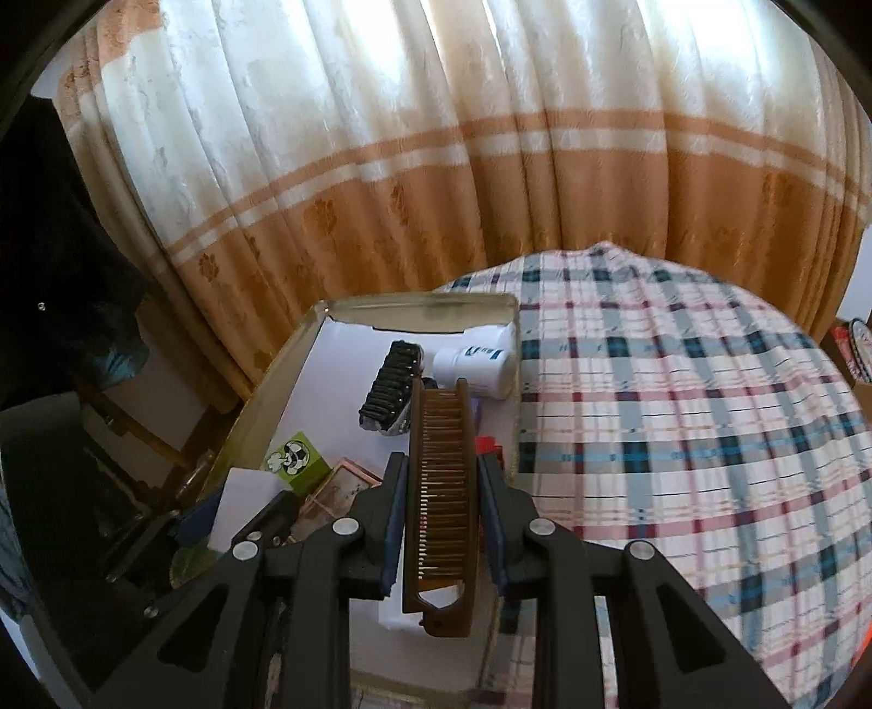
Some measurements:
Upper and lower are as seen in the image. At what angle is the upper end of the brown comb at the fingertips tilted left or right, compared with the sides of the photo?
0°
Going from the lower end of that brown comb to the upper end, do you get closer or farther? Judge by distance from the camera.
farther
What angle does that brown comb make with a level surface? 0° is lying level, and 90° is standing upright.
10°
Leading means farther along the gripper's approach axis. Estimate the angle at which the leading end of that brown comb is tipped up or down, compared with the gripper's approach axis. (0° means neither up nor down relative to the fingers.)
up by 41°
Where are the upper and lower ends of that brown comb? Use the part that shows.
<440, 377> and <438, 637>
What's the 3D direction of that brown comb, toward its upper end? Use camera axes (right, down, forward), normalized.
x=0.01, y=-0.80, z=0.61
